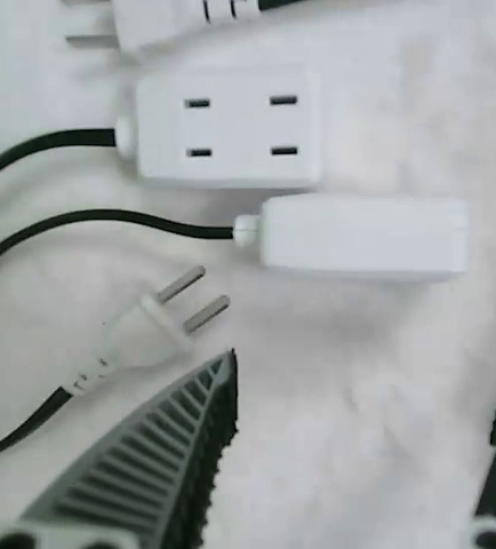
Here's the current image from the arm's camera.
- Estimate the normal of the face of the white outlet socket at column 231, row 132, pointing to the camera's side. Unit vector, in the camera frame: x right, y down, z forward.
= x=-0.16, y=0.16, z=-0.97
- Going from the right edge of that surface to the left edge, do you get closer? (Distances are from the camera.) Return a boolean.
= false
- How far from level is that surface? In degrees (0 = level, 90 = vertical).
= 4°
